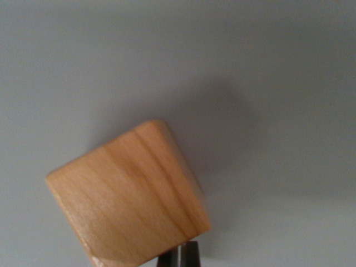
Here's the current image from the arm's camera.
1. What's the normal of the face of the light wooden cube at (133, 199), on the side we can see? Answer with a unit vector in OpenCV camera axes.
(-0.03, 0.05, -1.00)
